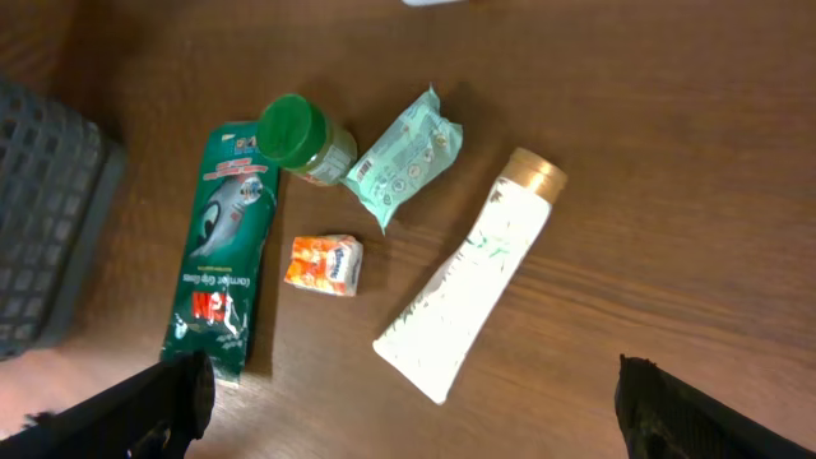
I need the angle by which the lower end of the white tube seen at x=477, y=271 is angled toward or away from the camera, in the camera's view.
Away by 10 degrees
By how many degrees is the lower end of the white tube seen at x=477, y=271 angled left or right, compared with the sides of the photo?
Left by 33 degrees
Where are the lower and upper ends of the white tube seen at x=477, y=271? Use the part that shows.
x=406, y=380 and x=547, y=161
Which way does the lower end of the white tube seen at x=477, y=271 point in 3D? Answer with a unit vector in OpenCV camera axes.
x=-0.51, y=0.84, z=0.16
